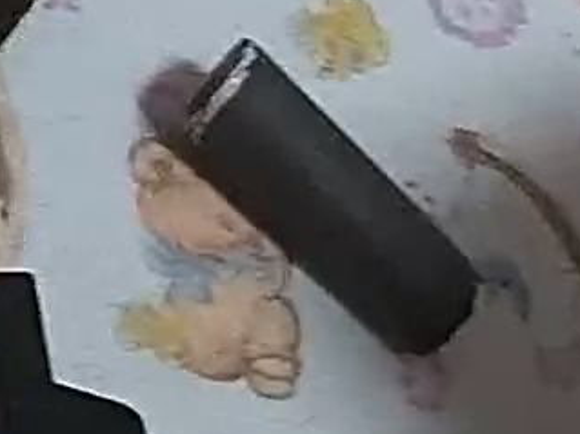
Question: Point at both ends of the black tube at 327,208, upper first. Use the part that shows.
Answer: 201,80 and 450,336

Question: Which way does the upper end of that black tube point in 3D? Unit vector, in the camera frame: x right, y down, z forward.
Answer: (-0.68, -0.68, -0.27)

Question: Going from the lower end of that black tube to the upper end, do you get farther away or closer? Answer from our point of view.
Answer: Closer

